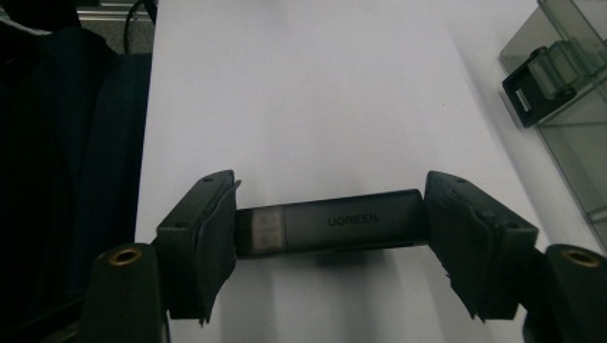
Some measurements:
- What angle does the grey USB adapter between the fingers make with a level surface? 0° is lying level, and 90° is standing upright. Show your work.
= Ends: right [425, 216]; left [235, 234]
Axis, left to right (right, down, forward): (1.00, -0.09, 0.01)
Up: (0.11, -0.43, -0.90)
Result: 8 degrees
